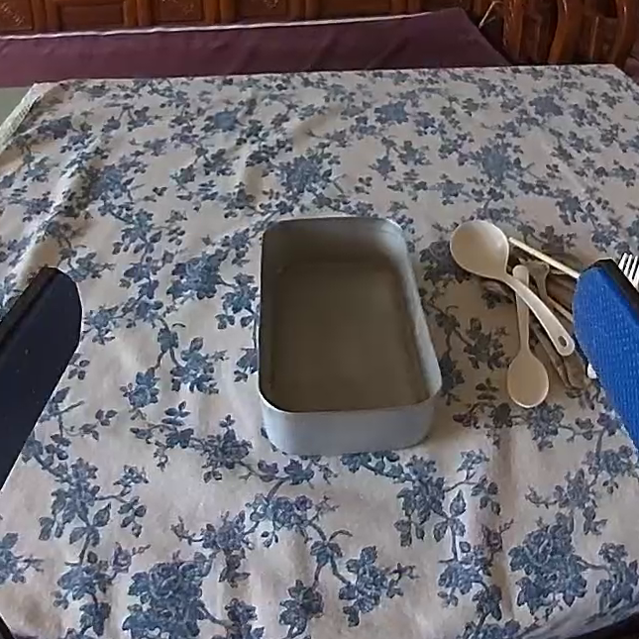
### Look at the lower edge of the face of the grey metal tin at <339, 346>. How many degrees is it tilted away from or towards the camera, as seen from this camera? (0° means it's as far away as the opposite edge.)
towards by 40 degrees

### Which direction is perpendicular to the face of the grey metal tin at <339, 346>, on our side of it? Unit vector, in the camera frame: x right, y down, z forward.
[0.00, -0.68, -0.73]

